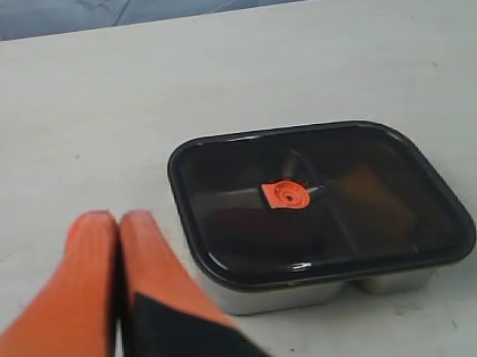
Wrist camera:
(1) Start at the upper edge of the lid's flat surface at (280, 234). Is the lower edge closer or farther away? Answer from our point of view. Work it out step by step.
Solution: Normal (right, down, forward): (0.15, -0.70, -0.70)
Result: closer
